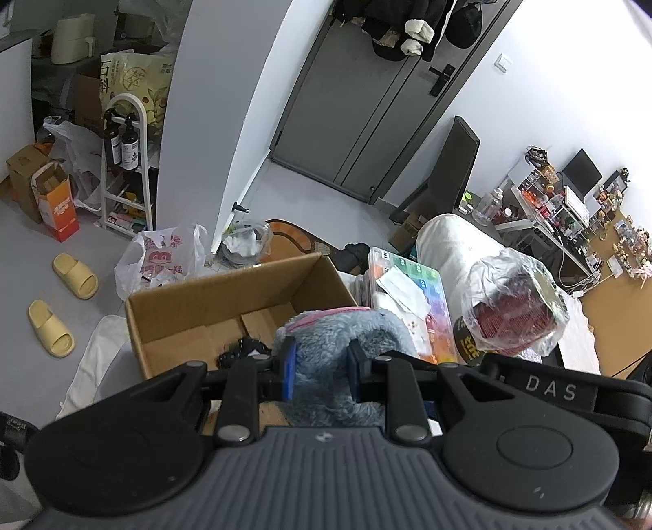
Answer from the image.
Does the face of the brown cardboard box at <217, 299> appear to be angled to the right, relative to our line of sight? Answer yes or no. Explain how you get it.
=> Normal (right, down, forward): x=0.50, y=0.78, z=-0.39
Result: yes
